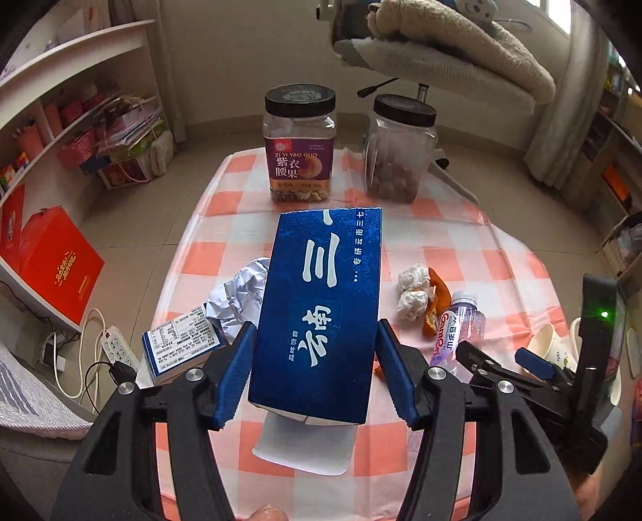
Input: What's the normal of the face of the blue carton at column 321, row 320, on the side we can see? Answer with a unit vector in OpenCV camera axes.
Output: x=-0.18, y=-0.35, z=-0.92
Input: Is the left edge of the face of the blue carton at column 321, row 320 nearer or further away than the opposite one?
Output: further away
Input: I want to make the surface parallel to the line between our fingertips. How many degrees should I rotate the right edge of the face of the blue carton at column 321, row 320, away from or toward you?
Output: turn it away from me by 12 degrees
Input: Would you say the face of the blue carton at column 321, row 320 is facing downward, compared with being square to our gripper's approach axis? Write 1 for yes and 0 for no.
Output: 0
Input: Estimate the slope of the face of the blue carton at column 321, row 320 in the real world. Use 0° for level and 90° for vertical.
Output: 19 degrees
